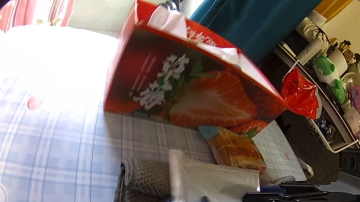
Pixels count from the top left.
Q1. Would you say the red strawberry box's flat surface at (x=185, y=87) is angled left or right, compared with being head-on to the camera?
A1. right

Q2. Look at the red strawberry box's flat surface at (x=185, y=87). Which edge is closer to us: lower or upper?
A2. the upper edge

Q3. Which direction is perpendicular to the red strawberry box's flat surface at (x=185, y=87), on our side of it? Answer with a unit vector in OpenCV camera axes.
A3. (0.20, 0.65, -0.73)

